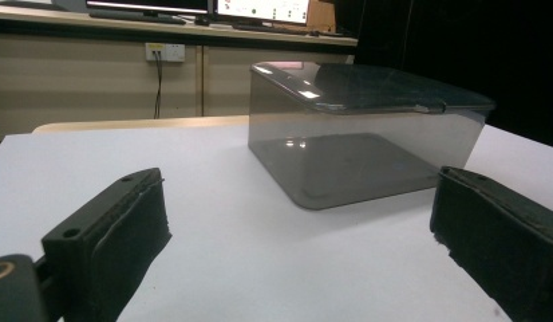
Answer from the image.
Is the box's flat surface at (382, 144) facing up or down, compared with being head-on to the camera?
down
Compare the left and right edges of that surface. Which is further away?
the right edge
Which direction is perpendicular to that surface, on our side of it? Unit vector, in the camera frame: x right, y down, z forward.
[0.39, 0.47, -0.80]
